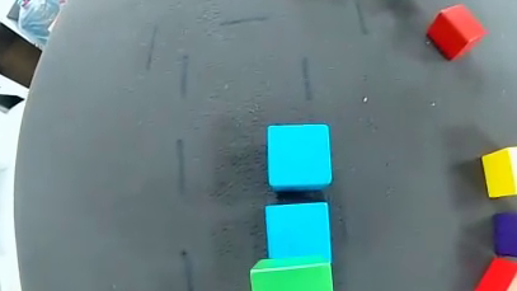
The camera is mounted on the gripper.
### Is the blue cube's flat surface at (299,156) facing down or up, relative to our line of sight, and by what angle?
Up by 13 degrees.

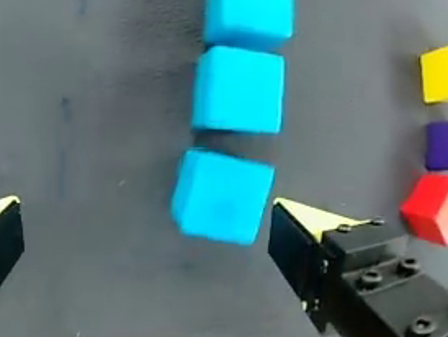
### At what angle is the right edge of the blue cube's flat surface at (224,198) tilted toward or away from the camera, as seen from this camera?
Away by 16 degrees.

